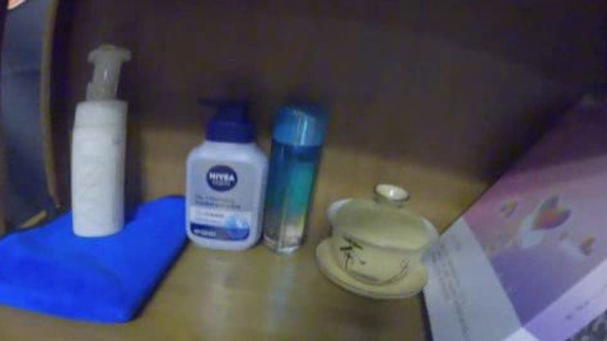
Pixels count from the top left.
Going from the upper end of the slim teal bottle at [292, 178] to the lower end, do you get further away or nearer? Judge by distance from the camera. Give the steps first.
Ends: lower [281, 254]; upper [303, 104]
Axis, upper to lower (right, down, forward): x=-0.13, y=0.93, z=0.35
Result: Further away
